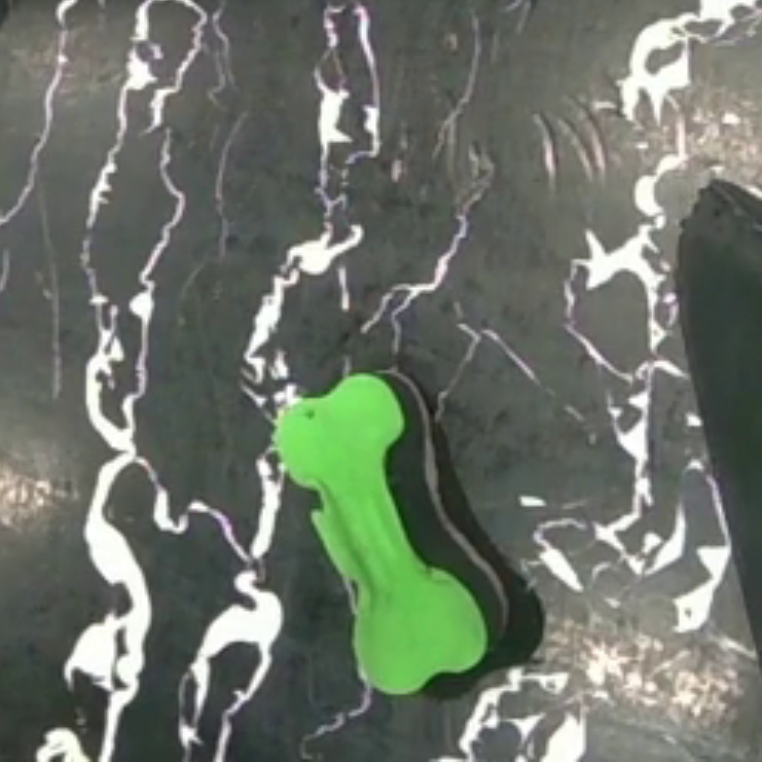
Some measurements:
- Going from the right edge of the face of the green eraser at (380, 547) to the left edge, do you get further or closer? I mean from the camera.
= Further
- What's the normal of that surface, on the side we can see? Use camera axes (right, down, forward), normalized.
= [-0.36, 0.03, -0.93]
